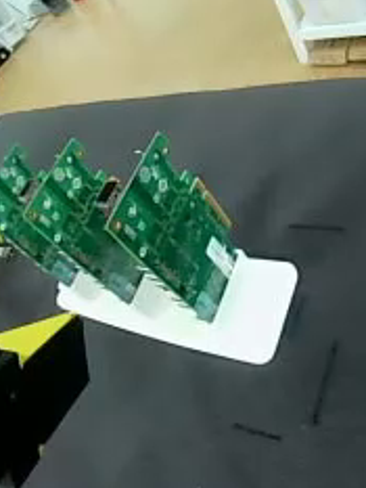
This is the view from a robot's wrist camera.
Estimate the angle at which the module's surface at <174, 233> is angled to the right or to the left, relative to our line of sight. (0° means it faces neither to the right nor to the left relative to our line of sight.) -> right by 51°
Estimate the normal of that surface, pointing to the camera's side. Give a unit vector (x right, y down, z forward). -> x=0.78, y=0.10, z=-0.62
